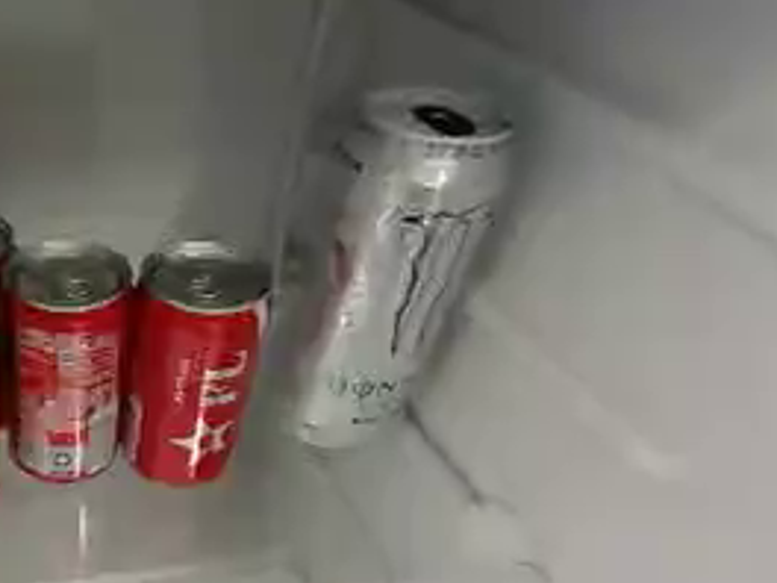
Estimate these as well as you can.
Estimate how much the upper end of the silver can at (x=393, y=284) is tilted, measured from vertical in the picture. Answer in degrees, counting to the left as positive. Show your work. Ends: upper (x=458, y=90); lower (x=337, y=450)
Result: -19
